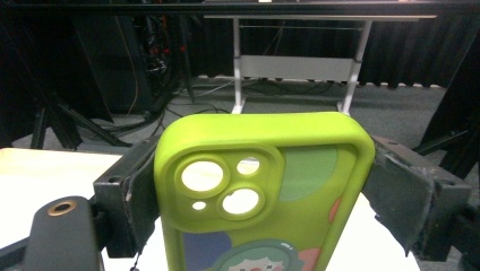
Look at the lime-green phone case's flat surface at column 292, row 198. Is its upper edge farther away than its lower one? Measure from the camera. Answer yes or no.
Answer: no
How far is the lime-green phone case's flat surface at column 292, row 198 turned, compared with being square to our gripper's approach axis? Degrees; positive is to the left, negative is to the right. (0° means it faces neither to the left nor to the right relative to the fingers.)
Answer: -8
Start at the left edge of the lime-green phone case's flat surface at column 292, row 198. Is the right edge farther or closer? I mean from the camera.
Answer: farther
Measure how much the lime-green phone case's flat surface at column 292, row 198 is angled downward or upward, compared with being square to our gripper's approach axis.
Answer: 9 degrees down
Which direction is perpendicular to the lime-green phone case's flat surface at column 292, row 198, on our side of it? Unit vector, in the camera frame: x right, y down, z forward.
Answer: [0.15, 0.45, -0.88]
